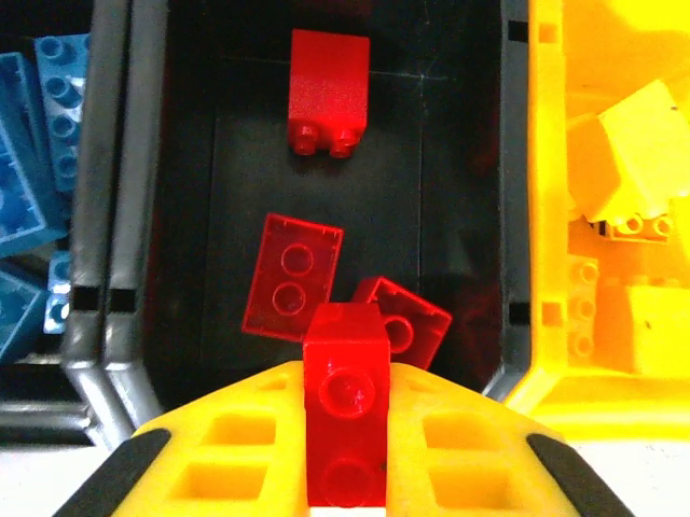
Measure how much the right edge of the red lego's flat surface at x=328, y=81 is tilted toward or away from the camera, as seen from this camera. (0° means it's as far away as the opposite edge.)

6° away from the camera

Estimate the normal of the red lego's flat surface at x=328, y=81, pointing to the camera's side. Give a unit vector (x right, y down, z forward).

[0.13, -0.06, -0.99]

